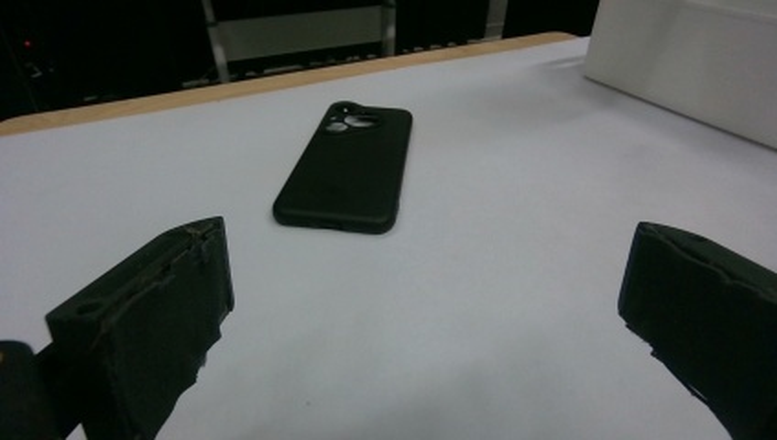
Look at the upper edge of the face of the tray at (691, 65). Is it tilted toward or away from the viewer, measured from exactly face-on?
Toward.
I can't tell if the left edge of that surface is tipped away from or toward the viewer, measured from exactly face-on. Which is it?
Away.
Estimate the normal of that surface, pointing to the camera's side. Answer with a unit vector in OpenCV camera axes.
(-0.85, 0.36, -0.37)
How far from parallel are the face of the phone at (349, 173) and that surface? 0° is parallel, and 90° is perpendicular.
87 deg.
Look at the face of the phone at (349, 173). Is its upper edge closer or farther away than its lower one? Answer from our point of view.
Farther away.
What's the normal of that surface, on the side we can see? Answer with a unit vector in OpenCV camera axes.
(0.03, -0.76, -0.64)
